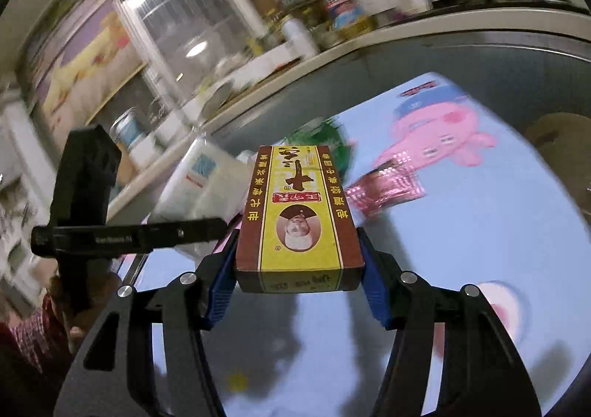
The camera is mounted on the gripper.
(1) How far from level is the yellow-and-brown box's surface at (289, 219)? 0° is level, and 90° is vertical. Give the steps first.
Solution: Normal (right, down, forward): [0.05, -0.72, -0.69]
Up: [-0.51, -0.64, -0.58]
Result: 34°.
